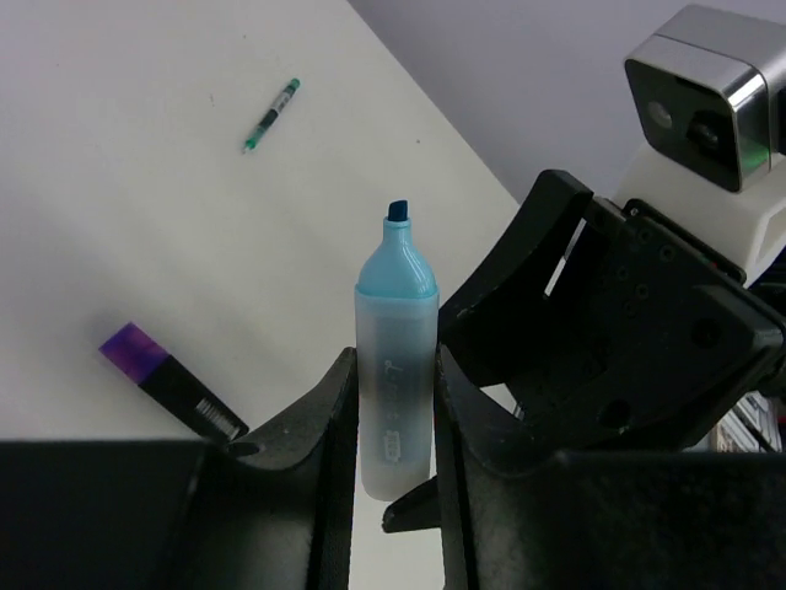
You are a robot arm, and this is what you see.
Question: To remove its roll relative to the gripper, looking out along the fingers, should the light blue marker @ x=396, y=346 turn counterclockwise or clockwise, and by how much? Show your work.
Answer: Ends: upper x=398, y=200; lower x=394, y=501
Axis, lower to upper (right, down, forward): [0.01, -0.92, -0.38]
Fingers: [0.01, -0.77, 0.64]
Result: Turn it 1° CCW

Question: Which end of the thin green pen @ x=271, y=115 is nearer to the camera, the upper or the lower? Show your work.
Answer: Ends: upper x=297, y=79; lower x=246, y=150
Axis, lower to upper (right, down, forward): [0.25, -0.77, 0.59]
Result: Lower

